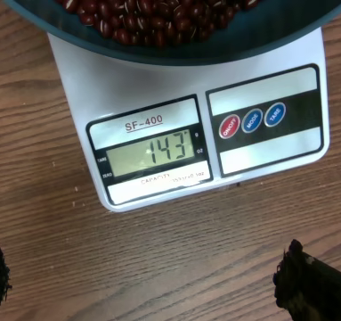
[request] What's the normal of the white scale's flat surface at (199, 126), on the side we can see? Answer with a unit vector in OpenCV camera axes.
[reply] [0.12, 0.29, -0.95]
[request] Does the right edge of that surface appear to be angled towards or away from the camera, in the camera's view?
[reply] Away.
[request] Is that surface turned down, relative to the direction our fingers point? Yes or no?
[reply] No.
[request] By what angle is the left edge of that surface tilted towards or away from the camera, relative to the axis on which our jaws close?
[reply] Towards by 3 degrees.
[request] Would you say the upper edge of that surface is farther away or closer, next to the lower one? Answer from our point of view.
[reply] Closer.
